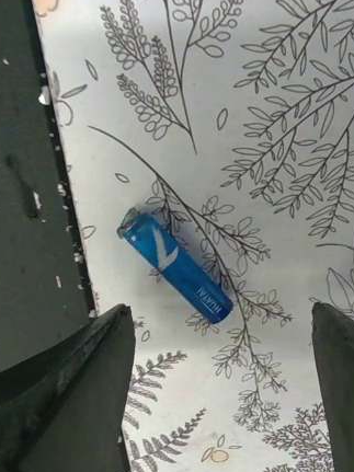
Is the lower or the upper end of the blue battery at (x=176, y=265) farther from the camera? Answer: The lower end
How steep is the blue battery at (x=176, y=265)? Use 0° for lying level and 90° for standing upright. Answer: 0 degrees
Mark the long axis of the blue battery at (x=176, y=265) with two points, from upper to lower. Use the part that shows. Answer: (x=126, y=214) and (x=225, y=316)
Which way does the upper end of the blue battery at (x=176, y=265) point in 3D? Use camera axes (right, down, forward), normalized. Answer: (-0.66, -0.70, -0.28)
